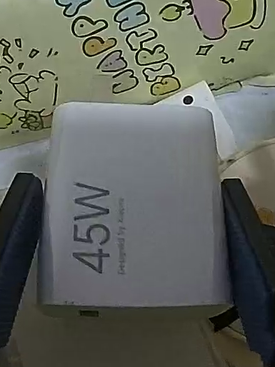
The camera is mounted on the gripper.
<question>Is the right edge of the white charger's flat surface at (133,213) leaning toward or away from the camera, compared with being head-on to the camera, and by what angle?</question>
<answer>2 degrees away from the camera</answer>
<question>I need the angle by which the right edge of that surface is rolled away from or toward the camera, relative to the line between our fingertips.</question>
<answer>0 degrees</answer>
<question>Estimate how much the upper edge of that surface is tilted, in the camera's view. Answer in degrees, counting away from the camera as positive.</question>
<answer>21</answer>
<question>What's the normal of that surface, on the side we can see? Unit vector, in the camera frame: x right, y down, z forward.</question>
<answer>[0.04, -0.43, -0.90]</answer>
